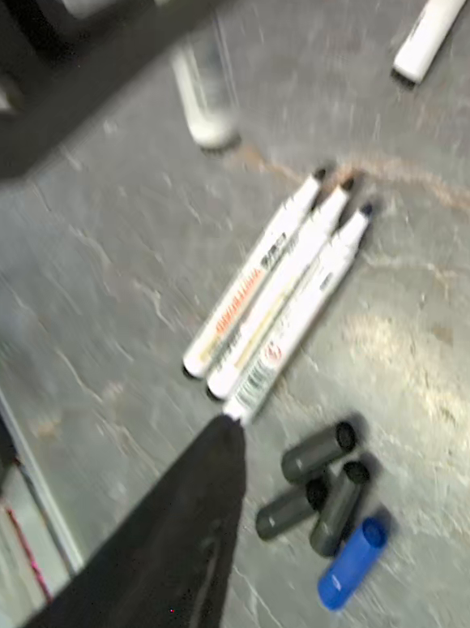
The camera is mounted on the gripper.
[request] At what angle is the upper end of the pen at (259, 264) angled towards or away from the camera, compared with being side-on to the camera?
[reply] 30 deg towards
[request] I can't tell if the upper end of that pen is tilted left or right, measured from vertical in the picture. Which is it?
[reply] Right
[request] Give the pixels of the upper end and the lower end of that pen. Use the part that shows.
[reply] (321, 166) and (188, 375)
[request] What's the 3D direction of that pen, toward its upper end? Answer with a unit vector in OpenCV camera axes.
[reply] (0.46, -0.69, -0.56)
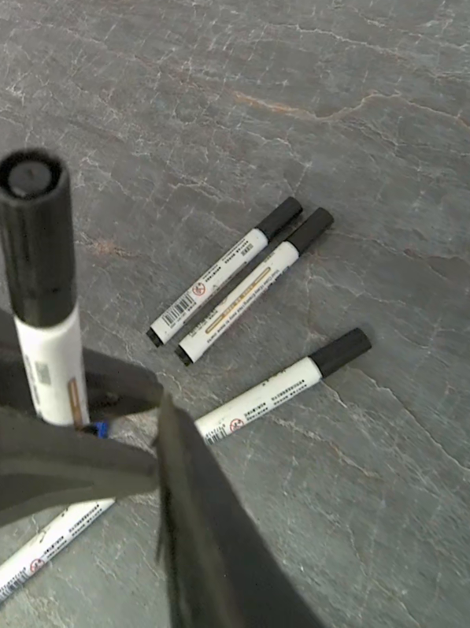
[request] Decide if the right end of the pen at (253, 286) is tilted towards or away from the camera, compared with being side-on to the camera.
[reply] Away
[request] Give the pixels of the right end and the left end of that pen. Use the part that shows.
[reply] (328, 211) and (180, 359)
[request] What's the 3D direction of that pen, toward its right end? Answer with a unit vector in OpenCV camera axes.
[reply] (0.72, -0.67, 0.19)
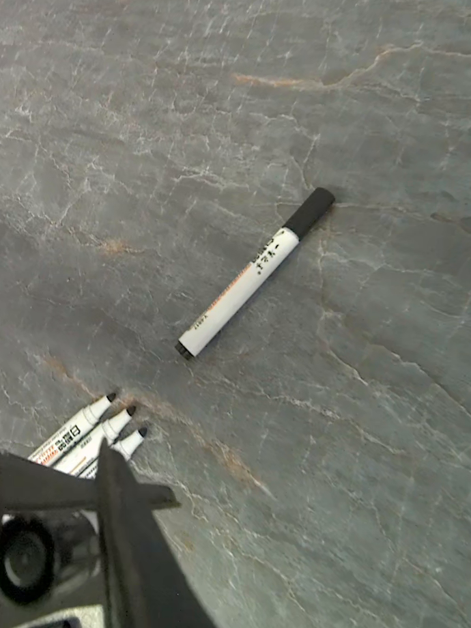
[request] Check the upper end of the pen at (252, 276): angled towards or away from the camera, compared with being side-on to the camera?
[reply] Away
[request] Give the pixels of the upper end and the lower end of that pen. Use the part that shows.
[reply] (328, 191) and (182, 355)
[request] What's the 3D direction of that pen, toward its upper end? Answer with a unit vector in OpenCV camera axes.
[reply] (0.67, -0.74, 0.08)
